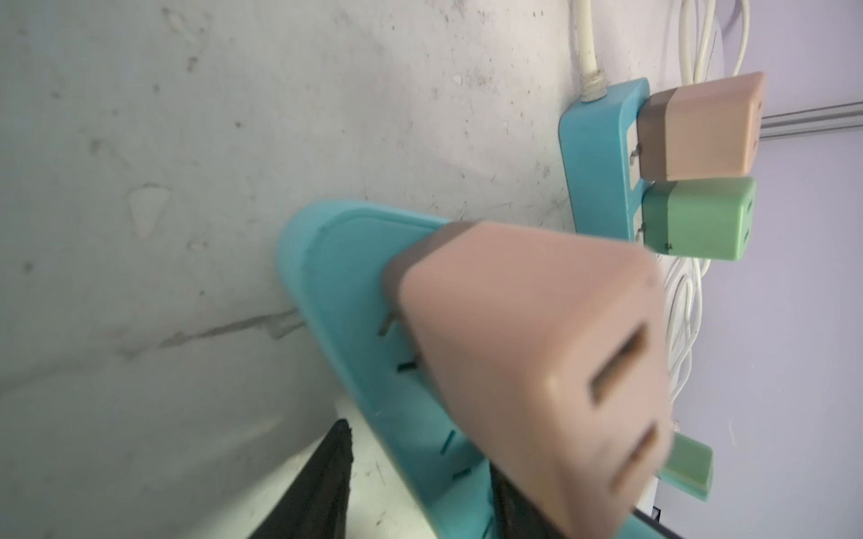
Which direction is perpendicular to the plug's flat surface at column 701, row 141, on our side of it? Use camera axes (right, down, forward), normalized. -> [-0.64, 0.64, -0.43]
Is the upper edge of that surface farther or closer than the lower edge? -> closer
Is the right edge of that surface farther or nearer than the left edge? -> nearer
